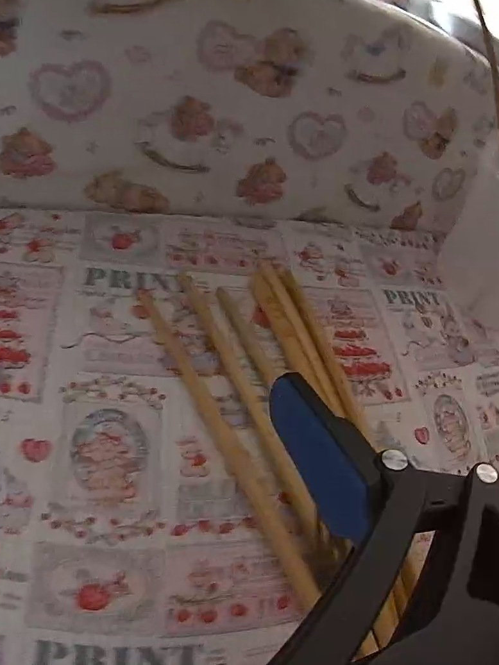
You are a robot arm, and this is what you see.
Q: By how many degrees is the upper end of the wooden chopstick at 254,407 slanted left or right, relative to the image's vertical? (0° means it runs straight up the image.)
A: 27° left
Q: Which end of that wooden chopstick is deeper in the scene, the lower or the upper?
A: Upper
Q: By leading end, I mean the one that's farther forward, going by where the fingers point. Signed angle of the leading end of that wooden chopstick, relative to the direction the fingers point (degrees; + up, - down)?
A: 29
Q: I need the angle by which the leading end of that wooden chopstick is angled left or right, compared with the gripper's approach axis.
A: 18° left
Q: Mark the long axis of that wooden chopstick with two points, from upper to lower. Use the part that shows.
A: 181,273 and 319,542
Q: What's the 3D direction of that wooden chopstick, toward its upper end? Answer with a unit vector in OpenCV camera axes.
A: [-0.48, -0.77, 0.41]
